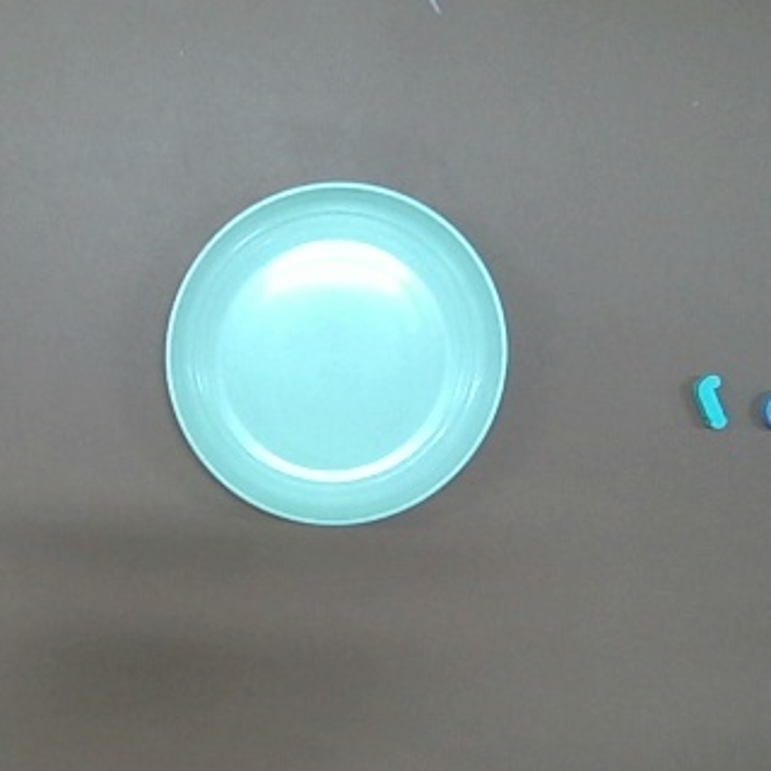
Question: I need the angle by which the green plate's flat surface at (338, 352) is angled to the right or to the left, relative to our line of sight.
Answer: To the right by 6°

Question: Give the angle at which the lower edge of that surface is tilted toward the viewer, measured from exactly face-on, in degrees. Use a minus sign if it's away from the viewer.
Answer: -2

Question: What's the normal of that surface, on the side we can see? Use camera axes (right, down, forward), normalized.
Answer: [0.16, 0.07, -0.98]

